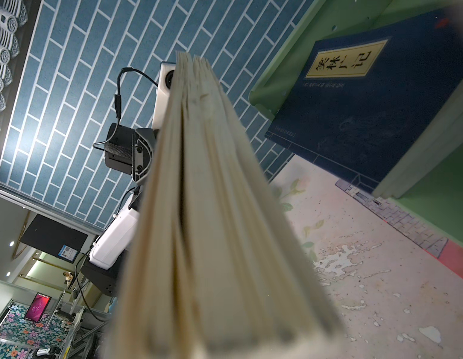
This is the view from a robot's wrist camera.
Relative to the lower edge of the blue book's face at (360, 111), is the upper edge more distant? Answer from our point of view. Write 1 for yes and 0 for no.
1

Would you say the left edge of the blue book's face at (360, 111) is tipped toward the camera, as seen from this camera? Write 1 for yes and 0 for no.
0

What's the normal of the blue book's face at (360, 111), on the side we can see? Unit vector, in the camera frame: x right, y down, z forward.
[-0.83, -0.35, -0.44]

